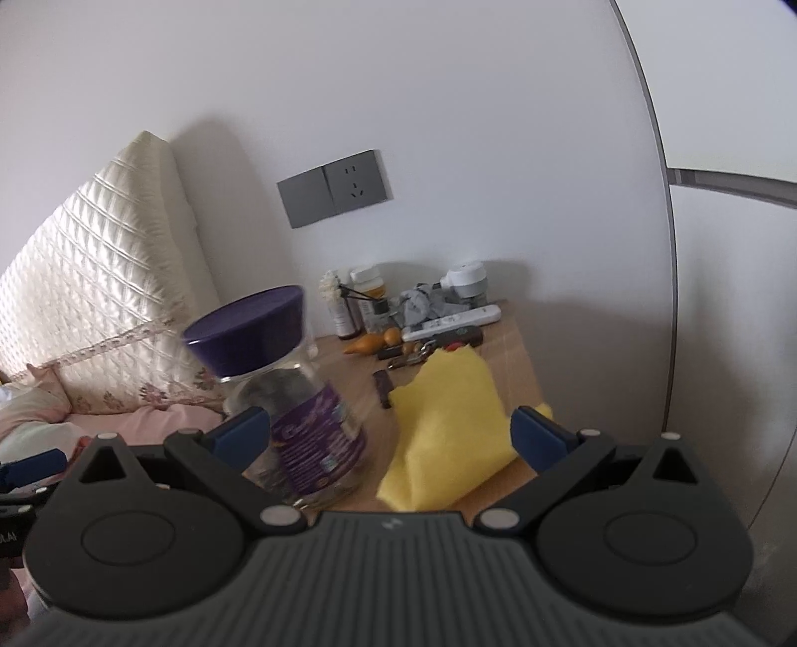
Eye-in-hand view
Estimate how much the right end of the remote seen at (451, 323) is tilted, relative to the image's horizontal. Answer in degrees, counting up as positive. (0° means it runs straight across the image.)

15

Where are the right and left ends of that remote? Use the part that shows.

(500, 310) and (401, 335)

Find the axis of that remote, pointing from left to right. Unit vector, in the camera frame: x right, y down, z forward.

[0.97, -0.25, -0.06]

